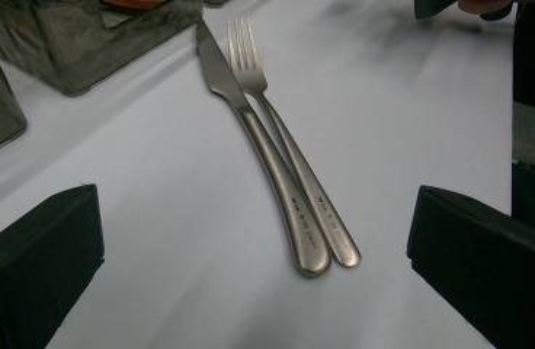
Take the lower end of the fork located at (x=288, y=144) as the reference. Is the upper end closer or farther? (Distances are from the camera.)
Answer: farther
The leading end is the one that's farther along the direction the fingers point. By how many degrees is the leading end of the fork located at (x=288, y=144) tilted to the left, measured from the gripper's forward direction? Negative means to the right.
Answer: 19
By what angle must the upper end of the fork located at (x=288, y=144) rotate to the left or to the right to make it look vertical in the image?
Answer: turn it to the right by 28°
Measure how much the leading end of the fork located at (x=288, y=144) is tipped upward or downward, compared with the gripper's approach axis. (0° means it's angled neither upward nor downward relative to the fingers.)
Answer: upward by 36°
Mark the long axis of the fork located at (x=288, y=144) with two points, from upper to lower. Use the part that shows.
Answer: (x=223, y=24) and (x=354, y=265)
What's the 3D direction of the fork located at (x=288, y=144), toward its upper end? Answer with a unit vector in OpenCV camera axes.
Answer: x=-0.35, y=-0.77, z=0.54
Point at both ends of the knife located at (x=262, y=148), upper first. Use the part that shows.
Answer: (x=191, y=24) and (x=331, y=270)
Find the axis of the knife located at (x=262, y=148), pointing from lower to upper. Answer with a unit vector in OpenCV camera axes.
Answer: x=-0.41, y=-0.75, z=0.52
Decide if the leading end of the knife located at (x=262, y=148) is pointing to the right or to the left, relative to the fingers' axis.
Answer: to the left
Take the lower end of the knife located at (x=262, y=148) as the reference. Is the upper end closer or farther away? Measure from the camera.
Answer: farther away
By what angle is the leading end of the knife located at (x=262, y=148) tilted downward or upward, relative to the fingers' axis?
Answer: upward by 36°
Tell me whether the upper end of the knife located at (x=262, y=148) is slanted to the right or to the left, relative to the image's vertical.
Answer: to the left
